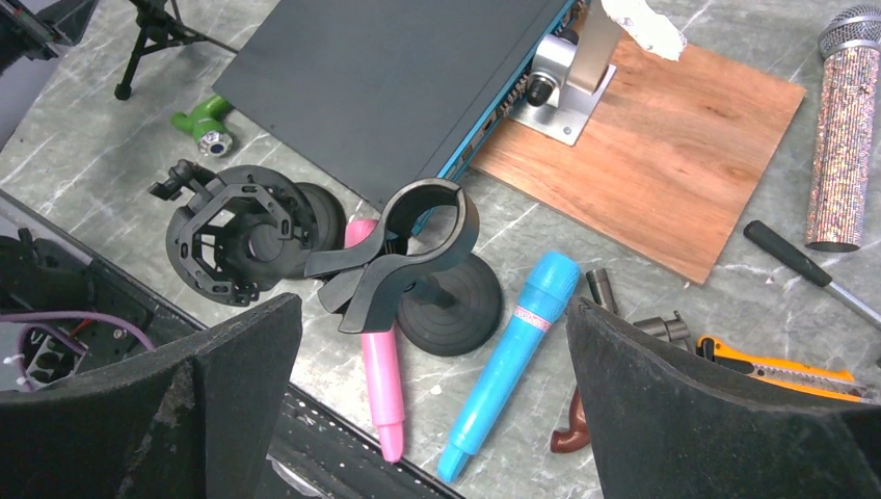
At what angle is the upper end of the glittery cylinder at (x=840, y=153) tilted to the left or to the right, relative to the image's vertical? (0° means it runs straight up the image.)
4 degrees to the right.
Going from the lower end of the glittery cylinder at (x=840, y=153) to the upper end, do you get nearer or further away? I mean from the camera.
Further away.
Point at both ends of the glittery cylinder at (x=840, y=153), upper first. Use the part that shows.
(x=847, y=48) and (x=834, y=251)
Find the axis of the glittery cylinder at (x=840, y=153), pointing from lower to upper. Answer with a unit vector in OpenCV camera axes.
[0.20, -0.97, 0.15]
